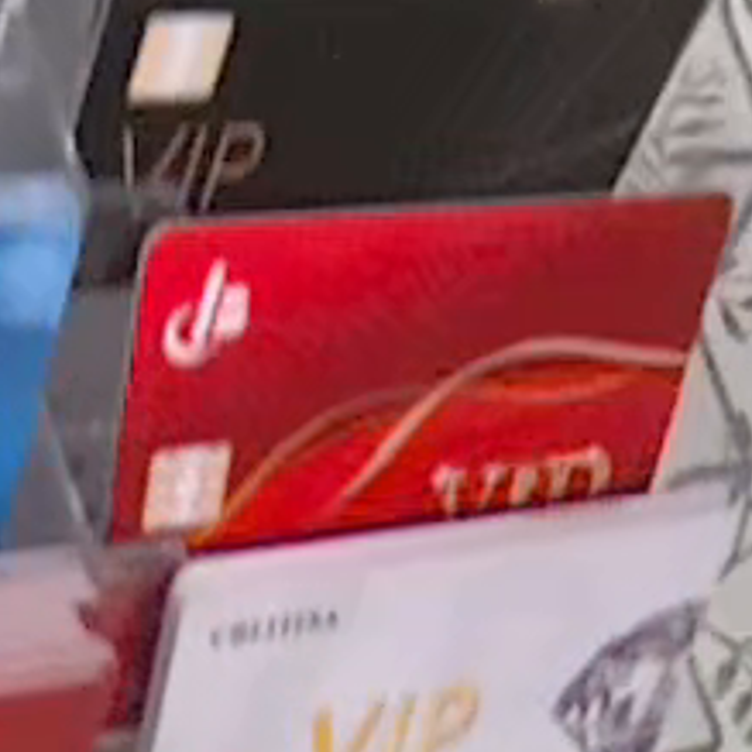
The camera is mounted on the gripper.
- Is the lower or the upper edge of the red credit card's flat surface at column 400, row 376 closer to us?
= the upper edge
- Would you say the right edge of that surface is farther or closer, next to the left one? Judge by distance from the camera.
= farther
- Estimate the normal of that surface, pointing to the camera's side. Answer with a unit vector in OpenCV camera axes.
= x=0.58, y=0.42, z=-0.69
